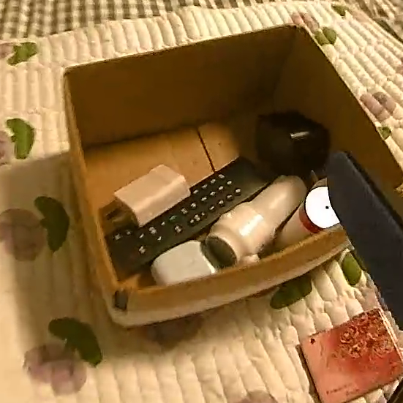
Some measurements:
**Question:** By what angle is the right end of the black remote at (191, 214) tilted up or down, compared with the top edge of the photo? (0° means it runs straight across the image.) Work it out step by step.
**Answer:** Ends: right (265, 157); left (114, 268)
Result: 36° up

